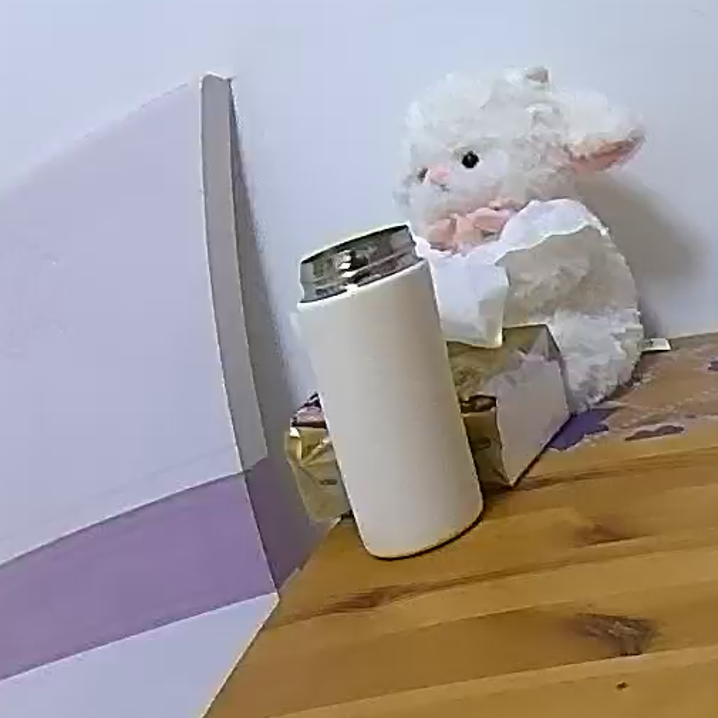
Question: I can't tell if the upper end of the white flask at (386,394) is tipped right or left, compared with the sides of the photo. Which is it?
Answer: Left

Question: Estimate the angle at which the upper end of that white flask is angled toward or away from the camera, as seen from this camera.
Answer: 16 degrees toward

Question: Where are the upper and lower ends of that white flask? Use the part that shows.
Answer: (353,236) and (428,551)

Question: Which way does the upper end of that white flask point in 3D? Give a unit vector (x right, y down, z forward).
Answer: (-0.28, -0.93, -0.22)

